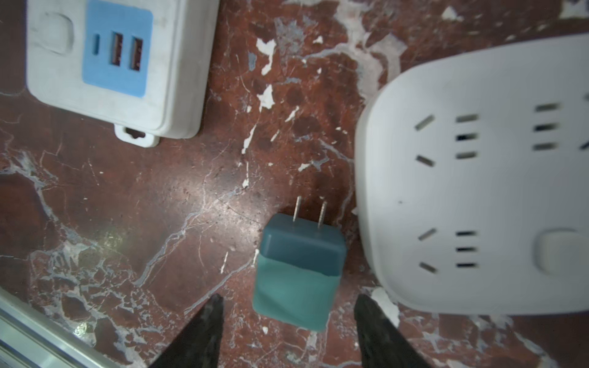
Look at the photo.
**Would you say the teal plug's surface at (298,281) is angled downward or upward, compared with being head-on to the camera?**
Down

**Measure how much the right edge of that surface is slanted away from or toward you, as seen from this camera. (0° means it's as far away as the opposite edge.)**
6° toward

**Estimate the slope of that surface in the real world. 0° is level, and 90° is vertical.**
1°

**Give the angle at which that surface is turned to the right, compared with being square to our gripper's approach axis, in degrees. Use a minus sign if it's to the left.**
-9

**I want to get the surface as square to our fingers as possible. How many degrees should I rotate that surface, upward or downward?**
Turn it 17° down

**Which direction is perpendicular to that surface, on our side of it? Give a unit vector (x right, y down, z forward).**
[-0.10, 0.16, -0.98]

